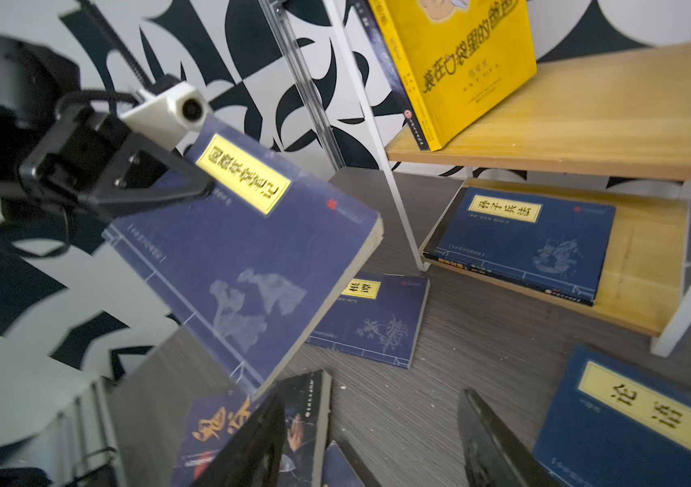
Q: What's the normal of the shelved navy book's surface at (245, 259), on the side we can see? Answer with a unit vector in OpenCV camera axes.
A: (-0.21, -0.37, -0.90)
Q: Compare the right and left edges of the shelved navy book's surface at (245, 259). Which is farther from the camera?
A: The left edge.
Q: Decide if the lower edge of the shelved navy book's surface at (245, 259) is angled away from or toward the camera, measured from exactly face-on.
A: Toward the camera.
